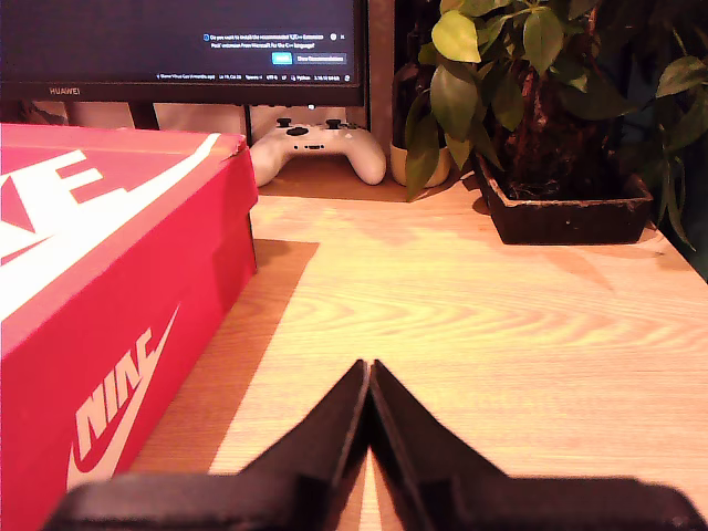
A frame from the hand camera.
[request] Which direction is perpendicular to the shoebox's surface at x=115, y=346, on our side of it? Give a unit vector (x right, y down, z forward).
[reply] [0.98, 0.13, -0.13]
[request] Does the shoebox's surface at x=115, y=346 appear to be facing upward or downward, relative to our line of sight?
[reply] Downward.
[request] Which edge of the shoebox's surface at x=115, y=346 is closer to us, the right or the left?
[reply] The left edge.
